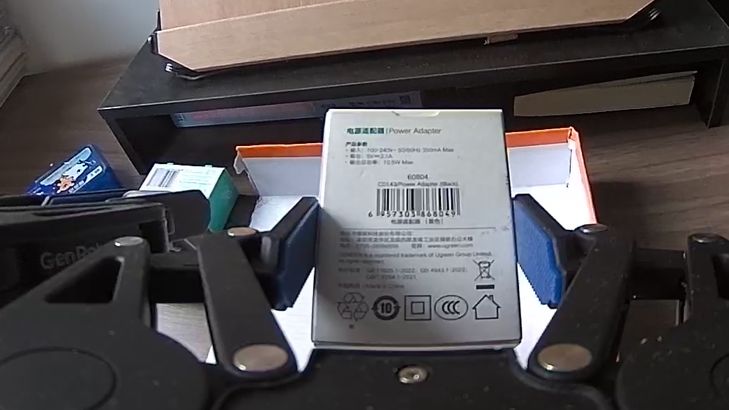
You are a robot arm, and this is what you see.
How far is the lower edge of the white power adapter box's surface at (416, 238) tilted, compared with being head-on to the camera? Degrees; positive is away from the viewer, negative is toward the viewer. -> -16
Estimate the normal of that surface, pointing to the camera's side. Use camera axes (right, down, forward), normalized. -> [-0.08, -0.35, -0.93]
